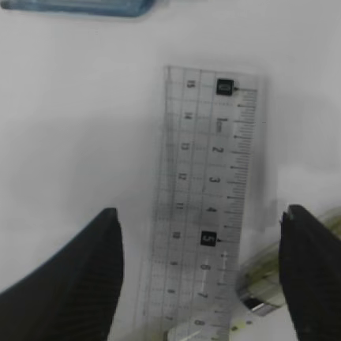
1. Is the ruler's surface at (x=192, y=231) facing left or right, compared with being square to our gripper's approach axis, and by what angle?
left by 6 deg
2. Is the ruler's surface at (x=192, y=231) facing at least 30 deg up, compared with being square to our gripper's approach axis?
no
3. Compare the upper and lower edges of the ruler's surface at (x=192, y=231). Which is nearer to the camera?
upper
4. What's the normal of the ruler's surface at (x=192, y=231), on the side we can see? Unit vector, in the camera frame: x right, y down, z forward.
x=-0.16, y=0.20, z=-0.97
